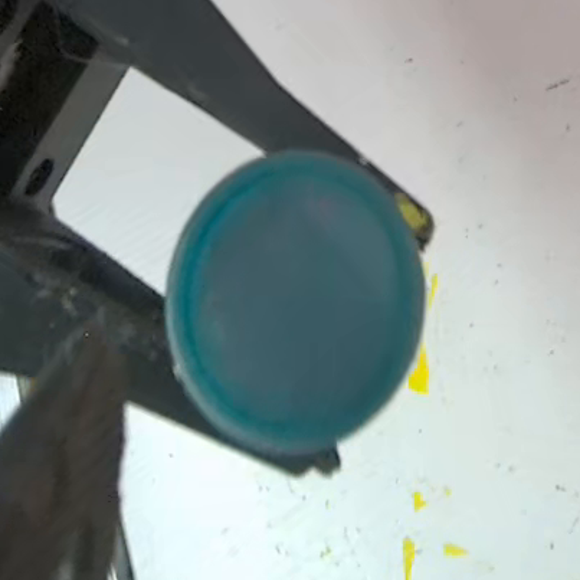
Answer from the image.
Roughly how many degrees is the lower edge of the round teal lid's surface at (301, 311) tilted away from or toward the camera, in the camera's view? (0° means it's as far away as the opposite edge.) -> 1 degree toward the camera
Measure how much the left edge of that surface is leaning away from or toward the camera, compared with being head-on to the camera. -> 6 degrees away from the camera
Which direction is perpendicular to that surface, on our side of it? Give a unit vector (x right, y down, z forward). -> [-0.12, -0.03, -0.99]
